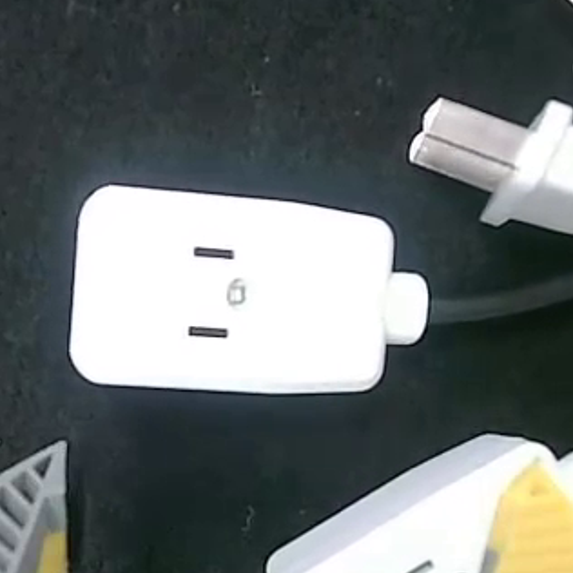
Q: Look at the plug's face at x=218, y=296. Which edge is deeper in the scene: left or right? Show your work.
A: Normal (right, down, forward): x=0.35, y=0.02, z=-0.94
Result: the right edge
